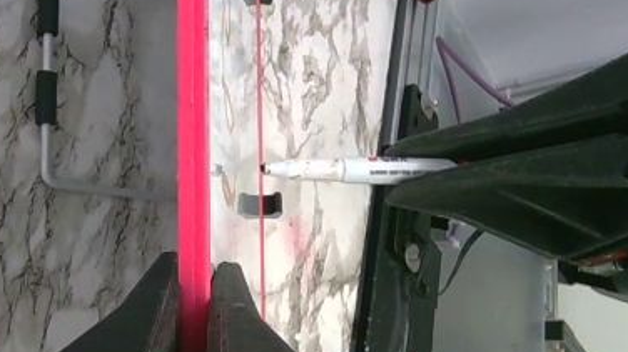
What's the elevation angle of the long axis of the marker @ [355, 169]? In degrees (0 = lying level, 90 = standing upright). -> 50°
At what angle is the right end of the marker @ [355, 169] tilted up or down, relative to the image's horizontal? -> Up by 1°
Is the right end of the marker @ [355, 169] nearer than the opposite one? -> No
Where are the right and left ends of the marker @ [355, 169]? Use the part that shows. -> [455, 167] and [261, 171]
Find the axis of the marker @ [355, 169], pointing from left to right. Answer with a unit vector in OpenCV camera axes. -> x=0.99, y=-0.02, z=0.15
